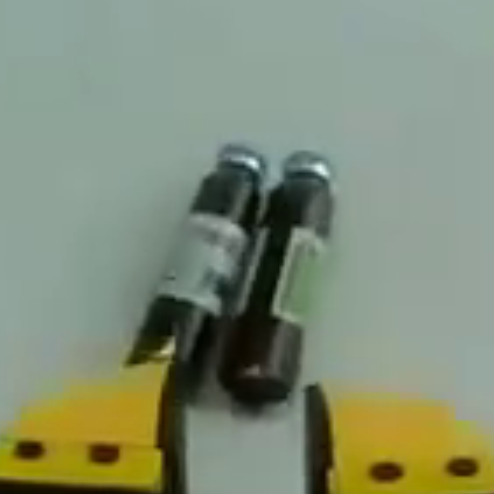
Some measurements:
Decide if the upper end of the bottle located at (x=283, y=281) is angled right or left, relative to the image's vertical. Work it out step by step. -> Ends: upper (x=314, y=155); lower (x=251, y=406)
Result: right
